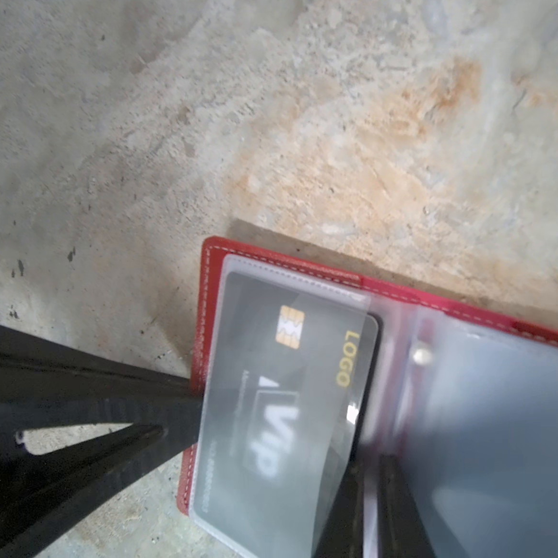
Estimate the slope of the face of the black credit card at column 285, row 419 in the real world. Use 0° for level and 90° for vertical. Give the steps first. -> Normal (right, down, forward): [-0.59, 0.00, -0.81]
Up: [-0.61, 0.01, -0.79]
Result: 2°.
